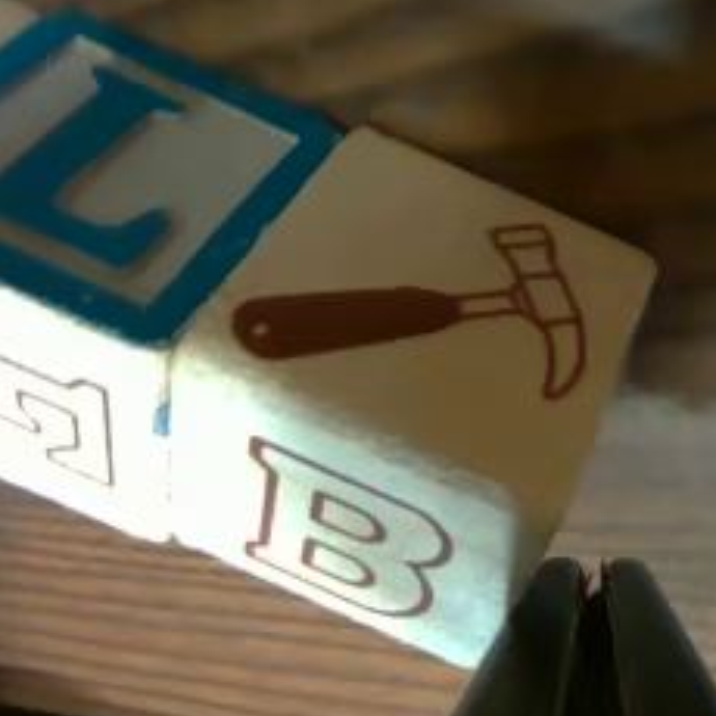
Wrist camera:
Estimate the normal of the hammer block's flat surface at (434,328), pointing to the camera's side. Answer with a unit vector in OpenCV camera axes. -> (0.05, -0.54, -0.84)
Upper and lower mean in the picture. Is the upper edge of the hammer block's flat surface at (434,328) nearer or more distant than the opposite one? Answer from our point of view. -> More distant
